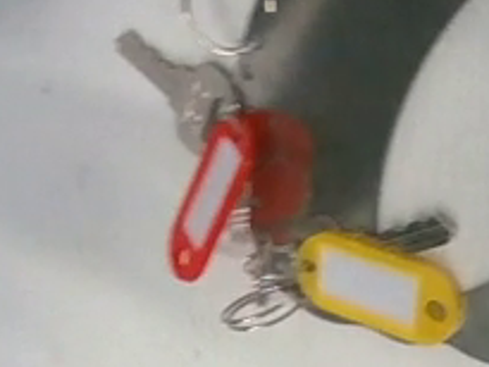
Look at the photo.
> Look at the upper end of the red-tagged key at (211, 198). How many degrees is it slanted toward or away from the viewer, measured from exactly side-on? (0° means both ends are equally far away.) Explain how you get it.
Ends: upper (247, 118); lower (176, 277)
Axis, lower to upper (right, down, forward): x=0.37, y=-0.79, z=-0.49
Result: 31 deg toward
